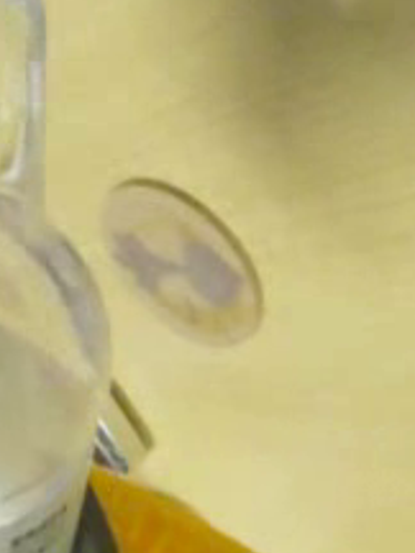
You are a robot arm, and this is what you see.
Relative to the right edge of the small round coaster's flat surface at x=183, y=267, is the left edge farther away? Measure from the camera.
Yes

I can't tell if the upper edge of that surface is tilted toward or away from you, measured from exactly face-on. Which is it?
Toward

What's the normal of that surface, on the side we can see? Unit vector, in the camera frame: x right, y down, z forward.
[-0.58, 0.58, -0.57]

